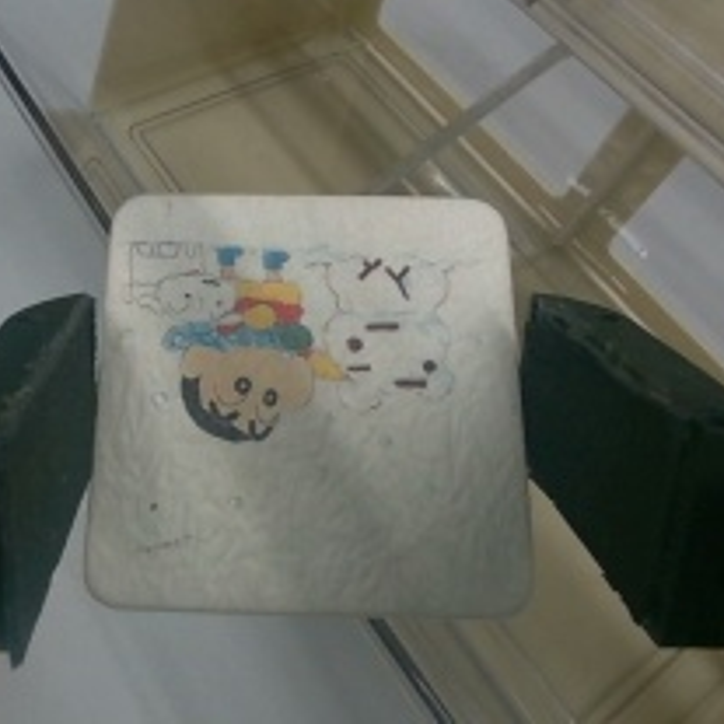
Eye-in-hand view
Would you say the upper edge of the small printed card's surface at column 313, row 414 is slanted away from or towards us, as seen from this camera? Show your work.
Normal (right, down, forward): x=0.13, y=-0.24, z=-0.96
Result: away
